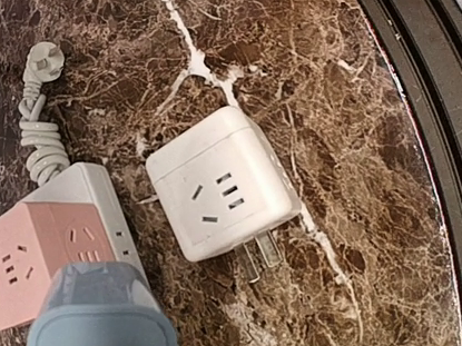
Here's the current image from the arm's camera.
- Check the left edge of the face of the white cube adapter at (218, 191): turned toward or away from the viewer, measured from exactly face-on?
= away
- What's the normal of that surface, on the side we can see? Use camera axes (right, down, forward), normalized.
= x=-0.29, y=-0.08, z=-0.95
